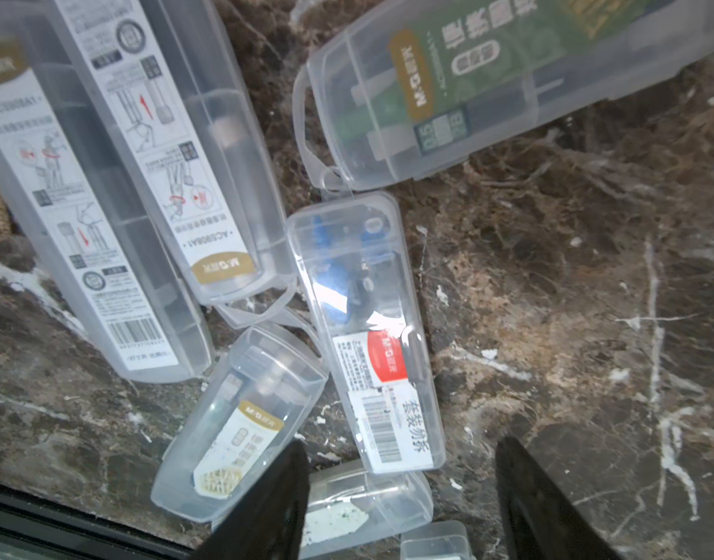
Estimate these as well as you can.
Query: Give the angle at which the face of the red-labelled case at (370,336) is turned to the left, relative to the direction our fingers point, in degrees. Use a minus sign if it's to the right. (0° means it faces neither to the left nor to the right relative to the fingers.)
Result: 2
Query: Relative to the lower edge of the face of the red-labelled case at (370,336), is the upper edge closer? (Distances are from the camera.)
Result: yes
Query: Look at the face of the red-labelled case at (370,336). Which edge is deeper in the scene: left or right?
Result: the left edge
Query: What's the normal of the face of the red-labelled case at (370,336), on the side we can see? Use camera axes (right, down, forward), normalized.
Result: [-0.17, 0.39, -0.91]
